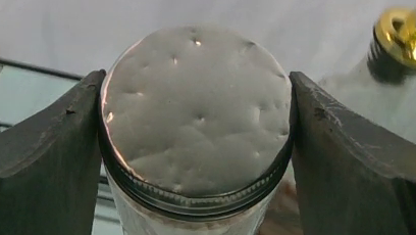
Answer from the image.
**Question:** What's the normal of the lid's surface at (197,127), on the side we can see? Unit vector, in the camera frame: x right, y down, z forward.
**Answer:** x=0.01, y=-0.42, z=-0.91

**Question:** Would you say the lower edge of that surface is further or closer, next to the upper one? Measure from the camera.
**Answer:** closer

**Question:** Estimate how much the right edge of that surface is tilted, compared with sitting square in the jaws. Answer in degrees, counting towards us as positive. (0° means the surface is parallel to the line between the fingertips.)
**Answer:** -1

